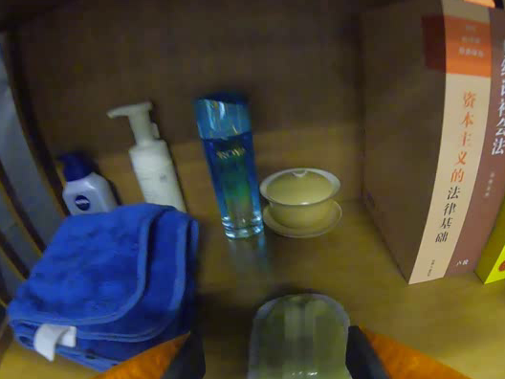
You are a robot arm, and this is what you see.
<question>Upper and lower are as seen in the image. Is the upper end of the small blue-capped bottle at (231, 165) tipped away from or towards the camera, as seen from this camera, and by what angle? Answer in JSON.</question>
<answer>{"direction": "towards", "degrees": 26}</answer>
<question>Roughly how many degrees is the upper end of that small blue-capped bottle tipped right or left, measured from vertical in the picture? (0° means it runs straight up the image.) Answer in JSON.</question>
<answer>{"direction": "left", "degrees": 10}</answer>
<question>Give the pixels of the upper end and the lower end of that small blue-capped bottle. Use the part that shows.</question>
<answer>(219, 93) and (245, 237)</answer>
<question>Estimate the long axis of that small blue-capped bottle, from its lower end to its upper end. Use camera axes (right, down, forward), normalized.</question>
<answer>[-0.11, -0.86, -0.49]</answer>
